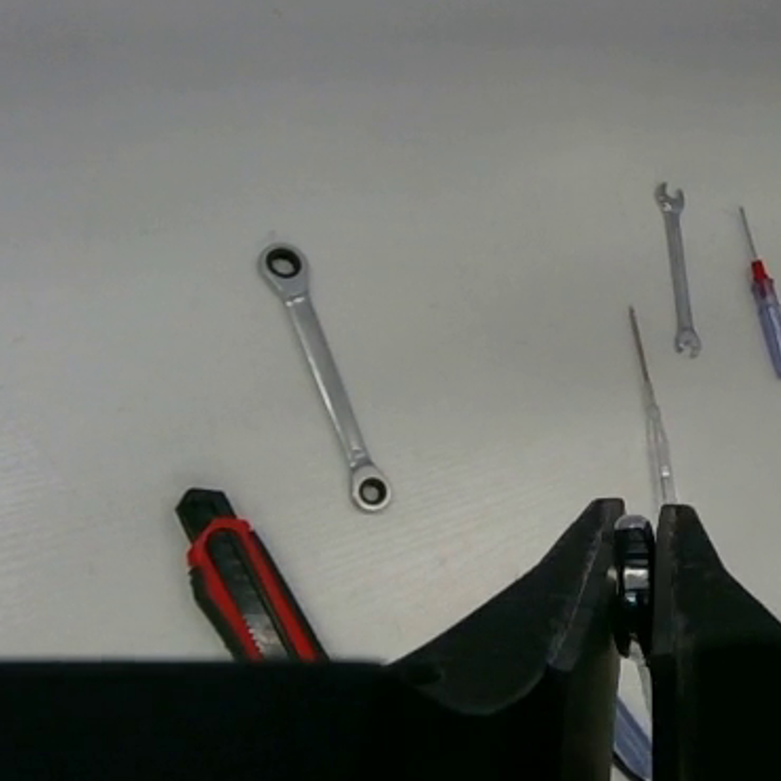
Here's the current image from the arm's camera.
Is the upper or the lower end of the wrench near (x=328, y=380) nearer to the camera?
The lower end.
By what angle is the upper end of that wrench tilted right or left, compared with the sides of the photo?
21 degrees left.
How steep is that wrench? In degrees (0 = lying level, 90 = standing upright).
0 degrees.
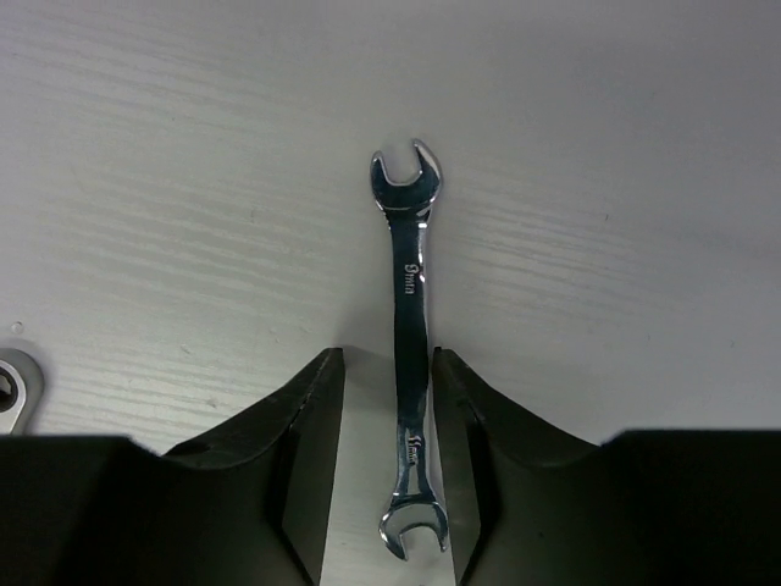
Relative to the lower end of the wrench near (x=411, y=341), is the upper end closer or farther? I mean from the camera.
Closer.
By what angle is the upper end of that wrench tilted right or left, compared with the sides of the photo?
2 degrees left.
